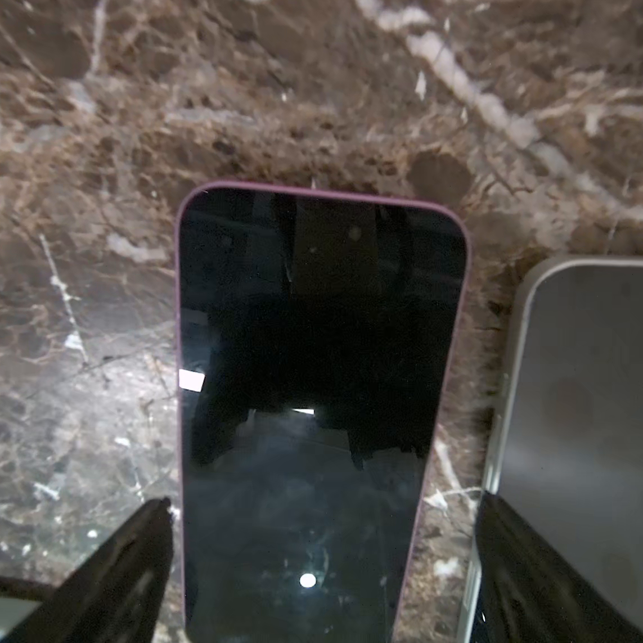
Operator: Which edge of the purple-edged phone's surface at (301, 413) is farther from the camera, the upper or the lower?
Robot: The lower edge.
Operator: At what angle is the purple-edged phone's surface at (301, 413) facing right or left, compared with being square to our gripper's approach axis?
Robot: Left by 1 deg.
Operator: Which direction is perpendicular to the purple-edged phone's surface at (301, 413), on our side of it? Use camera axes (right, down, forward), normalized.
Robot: [-0.02, 0.37, -0.93]
